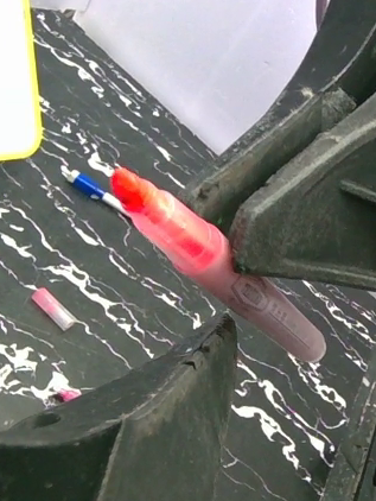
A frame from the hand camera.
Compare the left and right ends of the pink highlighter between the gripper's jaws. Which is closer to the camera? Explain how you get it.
Ends: left (109,177); right (323,355)
Axis, right to left (right, down, forward): x=-0.49, y=-0.40, z=-0.77
Result: left

